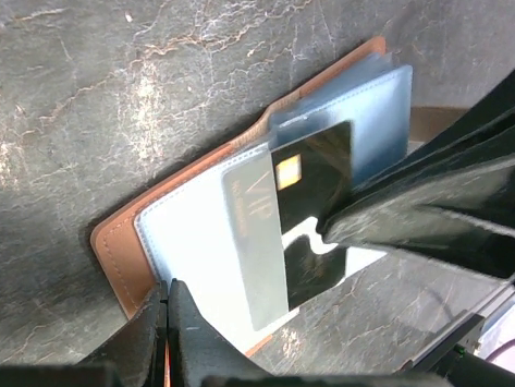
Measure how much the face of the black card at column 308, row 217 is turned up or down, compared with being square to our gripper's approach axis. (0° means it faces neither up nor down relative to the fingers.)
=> 23 deg up
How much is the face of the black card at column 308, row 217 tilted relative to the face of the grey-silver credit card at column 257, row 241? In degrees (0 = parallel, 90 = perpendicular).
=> 2 deg
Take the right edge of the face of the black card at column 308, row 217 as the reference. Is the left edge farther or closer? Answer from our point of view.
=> Closer
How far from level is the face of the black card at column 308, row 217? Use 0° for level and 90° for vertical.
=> 11 deg
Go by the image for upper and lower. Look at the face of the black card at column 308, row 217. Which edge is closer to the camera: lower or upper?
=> Upper
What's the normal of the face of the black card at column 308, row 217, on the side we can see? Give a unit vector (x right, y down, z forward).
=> [0.61, 0.32, -0.72]
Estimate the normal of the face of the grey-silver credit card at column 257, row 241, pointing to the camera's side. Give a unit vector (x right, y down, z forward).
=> [0.59, 0.34, -0.74]
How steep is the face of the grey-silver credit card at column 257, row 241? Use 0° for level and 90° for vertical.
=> 13 deg
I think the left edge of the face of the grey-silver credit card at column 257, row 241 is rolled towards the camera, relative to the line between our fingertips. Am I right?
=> Yes
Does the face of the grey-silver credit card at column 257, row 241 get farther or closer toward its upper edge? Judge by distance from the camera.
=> Closer
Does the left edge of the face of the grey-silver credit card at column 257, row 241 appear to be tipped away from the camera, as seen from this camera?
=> No
